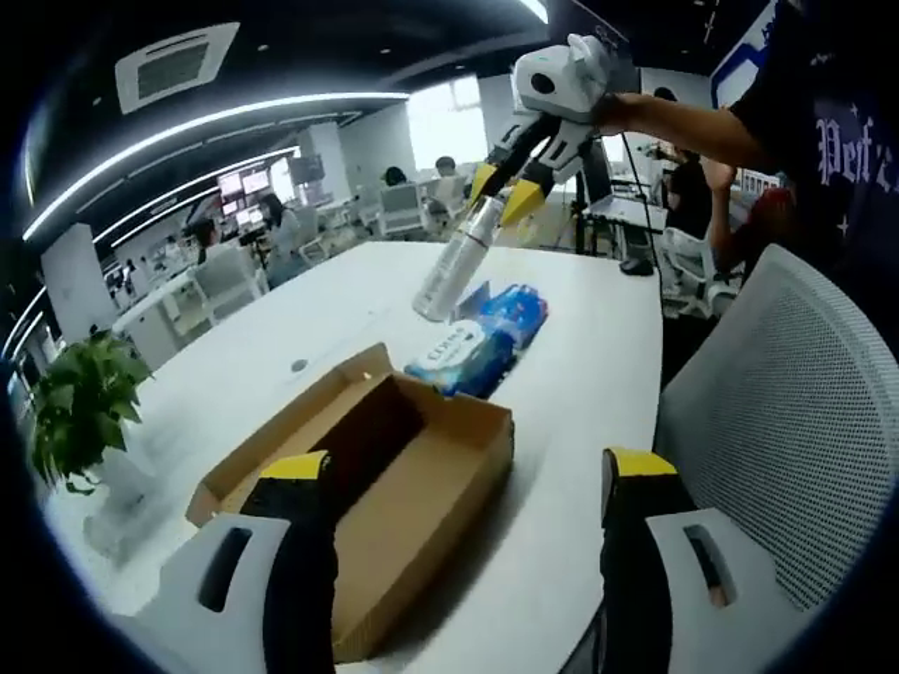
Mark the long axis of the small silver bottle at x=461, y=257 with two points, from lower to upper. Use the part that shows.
x=426, y=317 and x=497, y=197
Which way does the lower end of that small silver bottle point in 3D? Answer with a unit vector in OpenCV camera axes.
x=-0.50, y=0.84, z=0.21
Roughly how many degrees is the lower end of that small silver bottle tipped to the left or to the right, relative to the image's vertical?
30° left.
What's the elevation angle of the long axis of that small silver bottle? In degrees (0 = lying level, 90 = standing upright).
47°.
